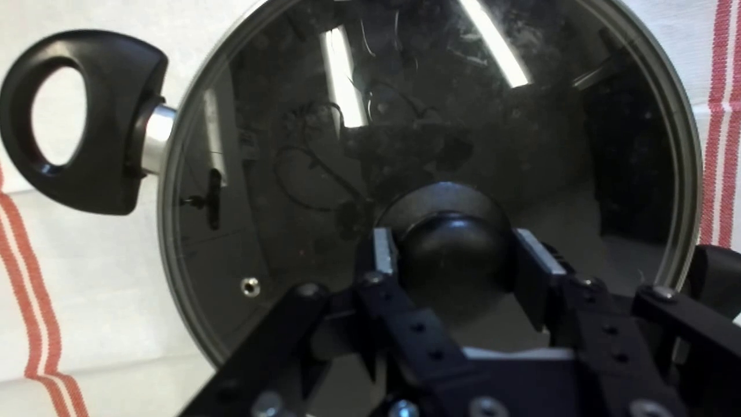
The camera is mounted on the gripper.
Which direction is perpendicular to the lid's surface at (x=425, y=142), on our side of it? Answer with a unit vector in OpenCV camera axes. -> [0.01, 0.22, -0.98]
